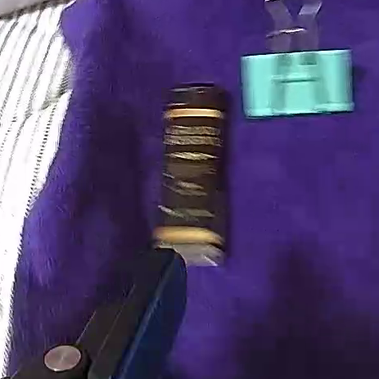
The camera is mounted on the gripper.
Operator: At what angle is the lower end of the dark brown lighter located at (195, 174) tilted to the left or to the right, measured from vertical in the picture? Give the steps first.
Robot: Ends: lower (191, 264); upper (201, 84)
Result: to the left by 3 degrees
